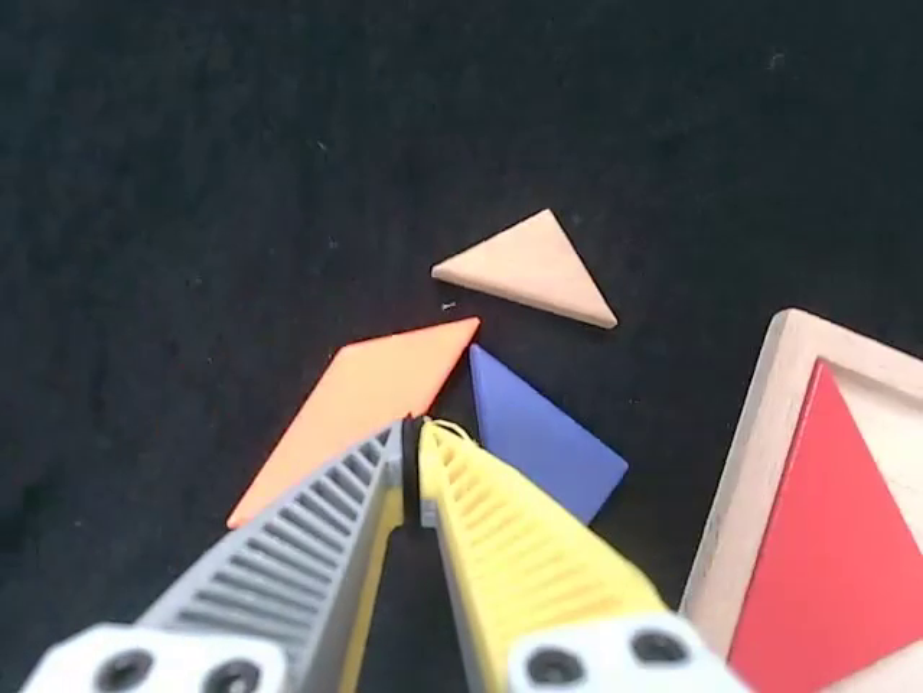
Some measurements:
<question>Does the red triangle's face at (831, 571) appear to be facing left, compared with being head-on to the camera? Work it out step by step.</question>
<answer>Normal (right, down, forward): [0.08, -0.19, -0.98]
Result: no</answer>
